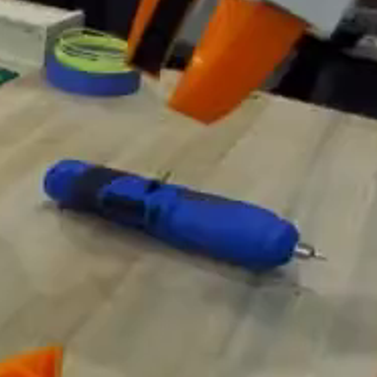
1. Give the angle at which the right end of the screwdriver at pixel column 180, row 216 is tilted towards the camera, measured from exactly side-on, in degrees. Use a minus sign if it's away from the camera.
14
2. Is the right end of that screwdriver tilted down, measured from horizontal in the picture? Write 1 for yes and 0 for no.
1
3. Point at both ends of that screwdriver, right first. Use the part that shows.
column 322, row 260 and column 46, row 175
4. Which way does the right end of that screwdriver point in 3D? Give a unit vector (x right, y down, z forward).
x=0.93, y=0.29, z=-0.24
